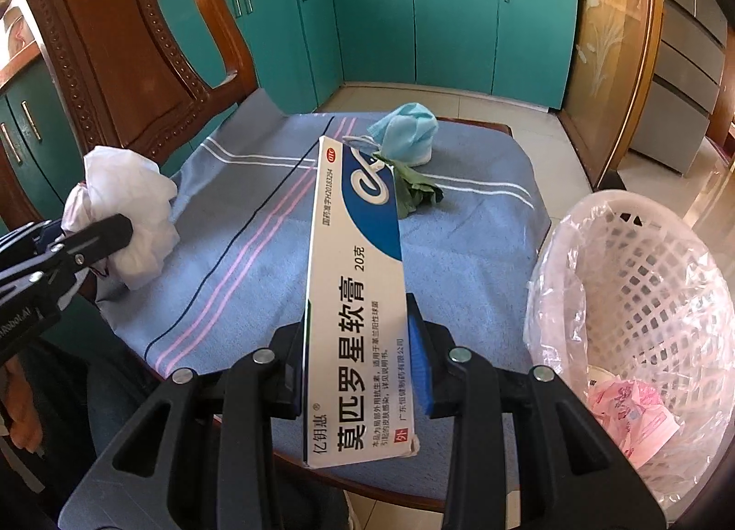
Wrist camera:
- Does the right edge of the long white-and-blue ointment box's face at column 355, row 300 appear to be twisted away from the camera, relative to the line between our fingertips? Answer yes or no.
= yes
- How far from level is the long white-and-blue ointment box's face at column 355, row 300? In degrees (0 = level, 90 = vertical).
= 39°
